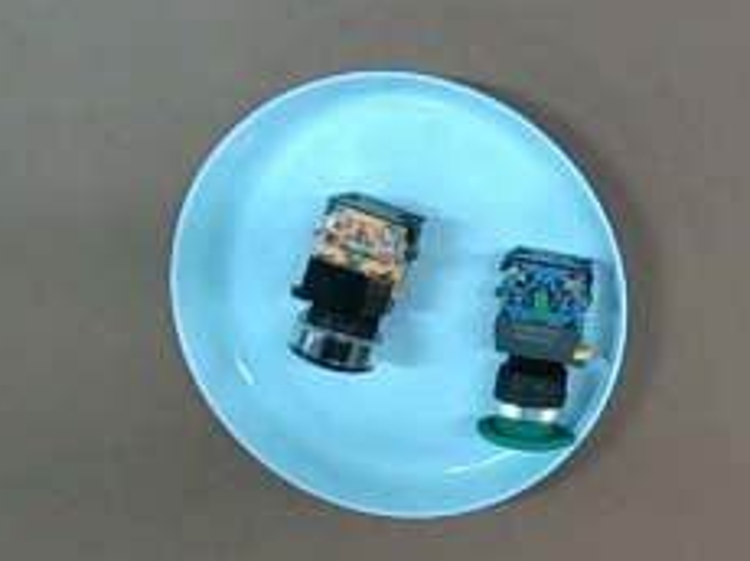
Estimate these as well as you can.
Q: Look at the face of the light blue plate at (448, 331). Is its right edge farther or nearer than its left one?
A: Nearer.
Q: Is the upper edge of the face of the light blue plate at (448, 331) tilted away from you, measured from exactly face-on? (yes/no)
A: No.
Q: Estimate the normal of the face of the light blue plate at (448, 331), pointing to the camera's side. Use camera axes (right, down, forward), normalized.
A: [-0.29, 0.21, -0.93]
